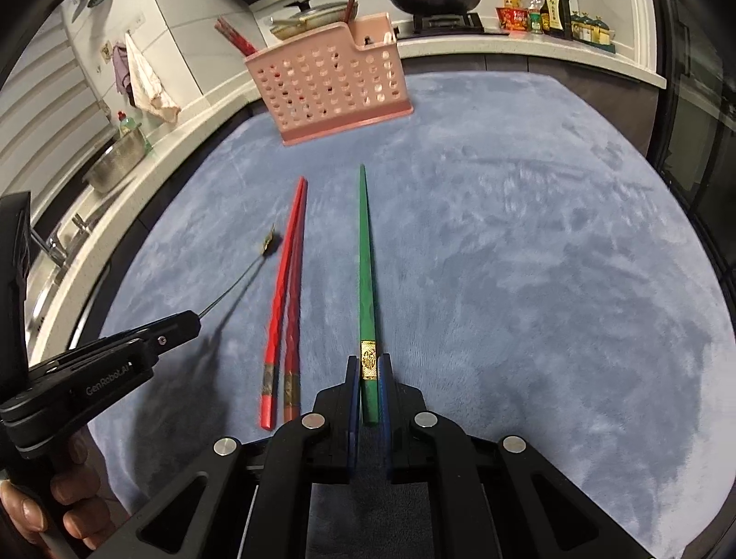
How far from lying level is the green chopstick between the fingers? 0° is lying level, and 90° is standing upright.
7°.
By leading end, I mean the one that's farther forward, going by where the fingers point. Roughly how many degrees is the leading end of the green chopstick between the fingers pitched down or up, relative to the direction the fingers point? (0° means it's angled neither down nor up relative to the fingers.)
Up by 34°.
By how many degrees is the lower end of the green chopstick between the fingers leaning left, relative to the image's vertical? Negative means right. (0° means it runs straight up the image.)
-2
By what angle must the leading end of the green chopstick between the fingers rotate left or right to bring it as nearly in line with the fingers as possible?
Turn it right by 2°.
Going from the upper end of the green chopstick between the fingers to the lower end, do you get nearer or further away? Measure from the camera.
Nearer.
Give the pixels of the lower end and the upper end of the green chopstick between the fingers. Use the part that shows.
(371, 425) and (362, 165)
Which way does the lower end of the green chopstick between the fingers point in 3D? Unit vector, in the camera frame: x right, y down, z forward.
(0.03, 0.71, -0.70)
